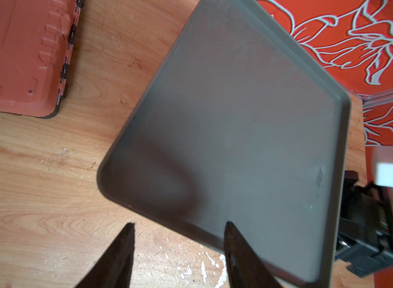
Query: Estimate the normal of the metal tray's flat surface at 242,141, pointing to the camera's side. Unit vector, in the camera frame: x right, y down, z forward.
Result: [0.41, -0.14, -0.90]
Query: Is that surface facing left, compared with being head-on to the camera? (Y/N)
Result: N
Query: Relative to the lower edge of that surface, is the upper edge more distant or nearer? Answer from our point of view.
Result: more distant
